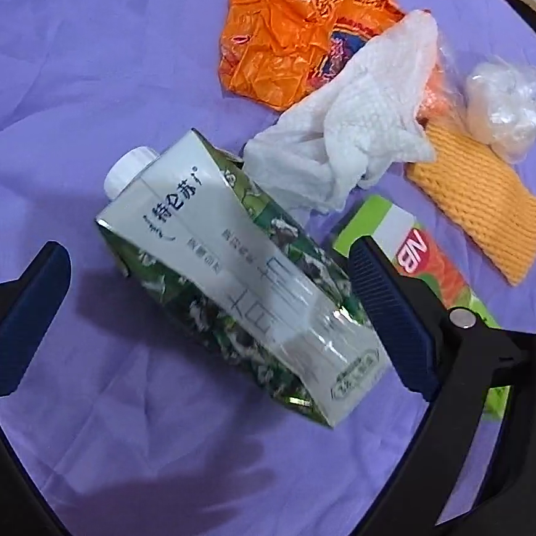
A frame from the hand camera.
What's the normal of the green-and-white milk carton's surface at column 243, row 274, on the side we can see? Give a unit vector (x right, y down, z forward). (0.32, 0.08, -0.94)
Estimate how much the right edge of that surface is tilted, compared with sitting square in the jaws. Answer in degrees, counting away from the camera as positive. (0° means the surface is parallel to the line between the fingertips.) 9
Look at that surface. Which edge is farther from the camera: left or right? right
